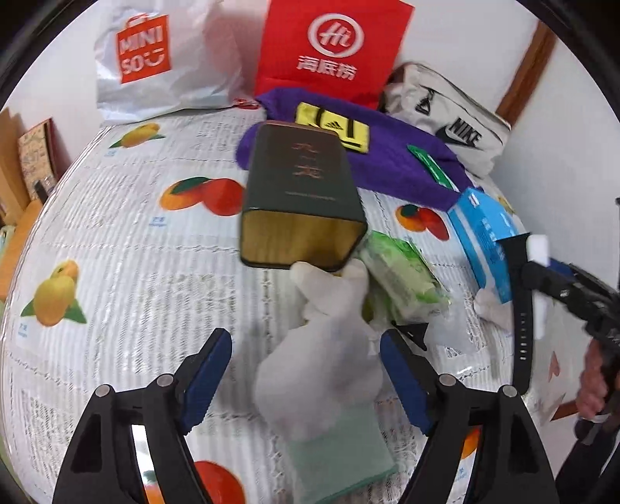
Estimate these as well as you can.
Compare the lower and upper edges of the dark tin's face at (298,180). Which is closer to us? Lower
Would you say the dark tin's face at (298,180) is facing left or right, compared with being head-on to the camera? Right
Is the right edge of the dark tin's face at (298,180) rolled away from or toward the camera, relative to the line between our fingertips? Away
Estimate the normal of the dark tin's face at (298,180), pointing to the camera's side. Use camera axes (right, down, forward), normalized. (0.23, -0.55, -0.81)
